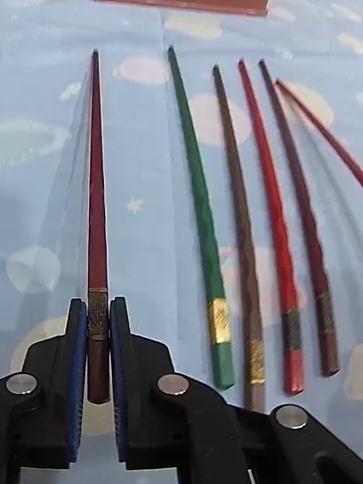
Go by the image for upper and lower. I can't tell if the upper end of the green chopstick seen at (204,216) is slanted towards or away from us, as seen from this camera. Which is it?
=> away
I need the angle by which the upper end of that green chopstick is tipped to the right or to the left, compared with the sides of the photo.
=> 9 degrees left
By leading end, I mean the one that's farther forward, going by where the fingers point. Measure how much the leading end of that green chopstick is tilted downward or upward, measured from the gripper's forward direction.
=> 40 degrees up
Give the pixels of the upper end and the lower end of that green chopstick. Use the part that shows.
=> (169,46) and (225,389)
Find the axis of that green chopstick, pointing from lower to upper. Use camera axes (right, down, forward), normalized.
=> [-0.10, -0.87, 0.49]
